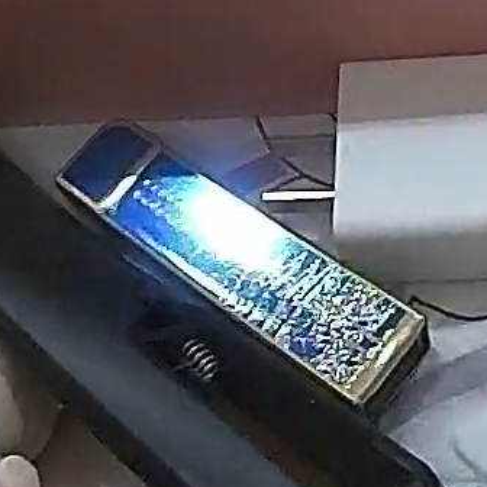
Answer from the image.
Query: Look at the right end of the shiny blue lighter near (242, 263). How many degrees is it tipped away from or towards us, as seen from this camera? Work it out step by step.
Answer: Ends: right (408, 378); left (79, 145)
Axis, left to right (right, down, forward): [0.74, 0.51, -0.44]
Result: towards by 27°
